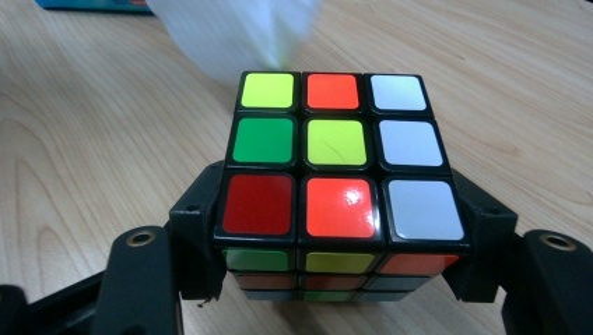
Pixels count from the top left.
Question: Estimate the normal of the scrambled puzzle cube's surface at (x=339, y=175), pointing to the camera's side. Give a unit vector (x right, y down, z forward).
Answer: x=0.00, y=-0.53, z=-0.85

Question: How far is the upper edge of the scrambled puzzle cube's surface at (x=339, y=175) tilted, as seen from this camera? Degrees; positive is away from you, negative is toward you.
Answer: 30

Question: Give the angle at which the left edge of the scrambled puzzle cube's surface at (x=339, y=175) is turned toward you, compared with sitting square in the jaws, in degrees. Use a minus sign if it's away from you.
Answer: -1

